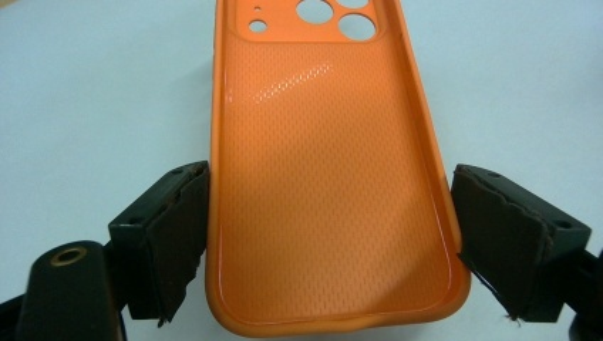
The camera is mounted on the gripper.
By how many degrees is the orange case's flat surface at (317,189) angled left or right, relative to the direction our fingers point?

1° right

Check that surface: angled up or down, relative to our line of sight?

up

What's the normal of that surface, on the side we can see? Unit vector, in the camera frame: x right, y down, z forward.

(0.02, -0.37, -0.93)

